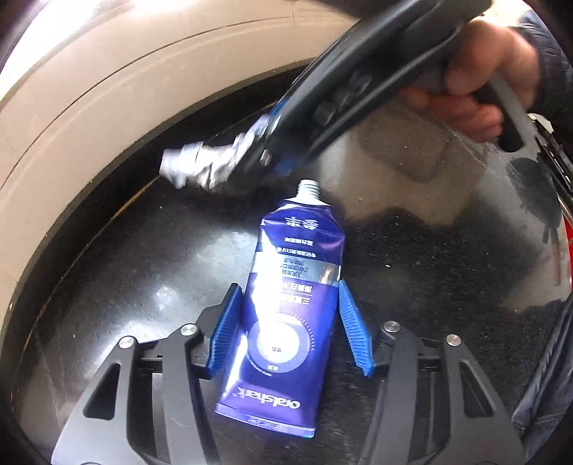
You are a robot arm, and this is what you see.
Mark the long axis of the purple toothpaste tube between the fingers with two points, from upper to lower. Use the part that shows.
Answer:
(309, 180) and (265, 431)
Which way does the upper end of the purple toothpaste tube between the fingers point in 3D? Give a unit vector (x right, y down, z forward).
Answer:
x=0.17, y=-0.89, z=0.43
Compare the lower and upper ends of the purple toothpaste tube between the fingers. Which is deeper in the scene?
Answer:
The upper end
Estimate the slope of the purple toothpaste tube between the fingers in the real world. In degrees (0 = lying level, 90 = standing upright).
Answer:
4 degrees
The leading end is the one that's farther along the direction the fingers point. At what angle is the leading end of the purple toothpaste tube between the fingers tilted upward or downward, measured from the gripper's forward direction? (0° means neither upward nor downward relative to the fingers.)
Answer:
Upward by 49 degrees
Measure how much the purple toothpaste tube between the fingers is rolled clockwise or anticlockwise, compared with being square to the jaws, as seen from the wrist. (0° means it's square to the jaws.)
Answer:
Clockwise by 13 degrees
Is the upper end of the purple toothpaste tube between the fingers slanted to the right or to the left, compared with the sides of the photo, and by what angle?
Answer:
To the right by 10 degrees
